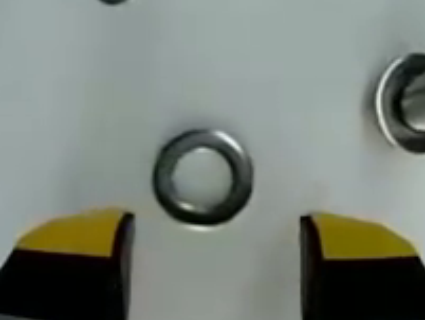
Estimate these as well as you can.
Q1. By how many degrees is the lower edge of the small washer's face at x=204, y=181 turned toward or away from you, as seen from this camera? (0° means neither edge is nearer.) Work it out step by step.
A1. Normal (right, down, forward): [-0.01, 0.01, -1.00]
Result: 3 deg away from me

